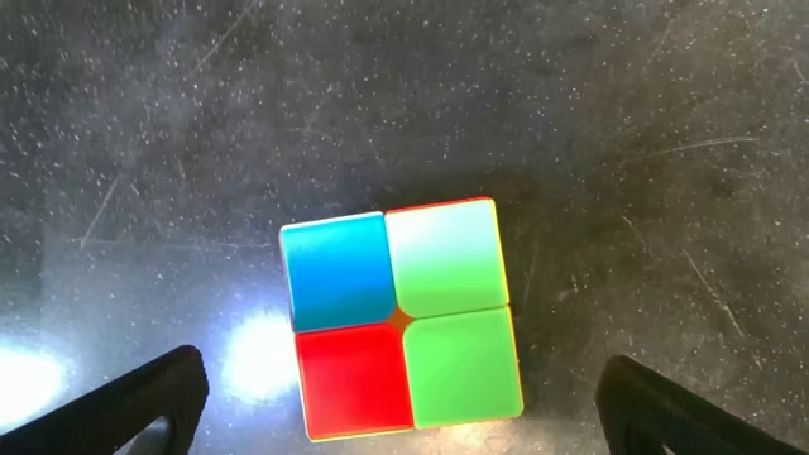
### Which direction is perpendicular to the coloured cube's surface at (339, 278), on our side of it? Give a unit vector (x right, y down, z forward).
[-0.04, -0.03, -1.00]

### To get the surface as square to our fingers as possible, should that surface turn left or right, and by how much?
Turn it 3° right.

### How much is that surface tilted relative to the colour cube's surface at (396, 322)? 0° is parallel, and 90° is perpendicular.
0°.

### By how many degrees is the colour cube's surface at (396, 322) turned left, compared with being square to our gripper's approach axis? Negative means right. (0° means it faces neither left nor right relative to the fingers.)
3

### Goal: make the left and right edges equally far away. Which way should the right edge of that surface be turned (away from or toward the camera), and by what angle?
Turn it 4° away from the camera.

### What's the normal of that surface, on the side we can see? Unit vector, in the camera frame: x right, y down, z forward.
[-0.05, -0.03, -1.00]

